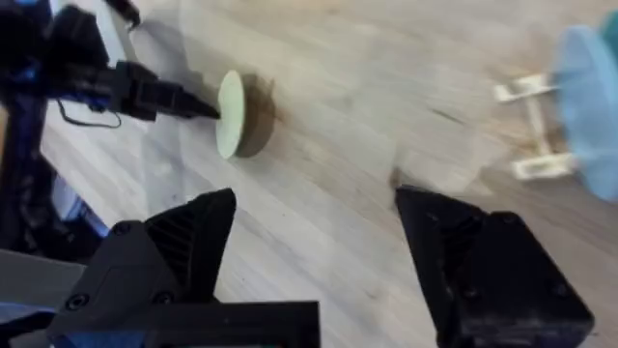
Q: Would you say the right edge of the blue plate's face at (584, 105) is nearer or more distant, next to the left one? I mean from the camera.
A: nearer
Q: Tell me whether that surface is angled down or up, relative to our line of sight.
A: down
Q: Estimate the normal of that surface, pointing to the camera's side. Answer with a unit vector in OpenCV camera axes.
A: [-0.90, 0.16, 0.41]
